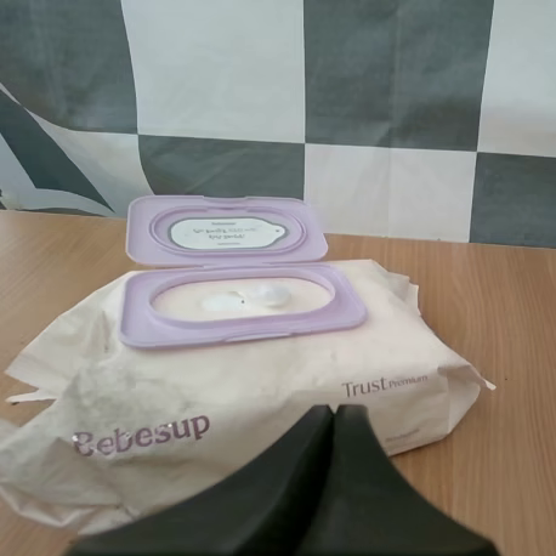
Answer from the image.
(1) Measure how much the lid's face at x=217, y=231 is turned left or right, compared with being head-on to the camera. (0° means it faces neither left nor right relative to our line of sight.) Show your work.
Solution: Normal (right, down, forward): (0.09, -0.74, -0.67)
Result: 2° right
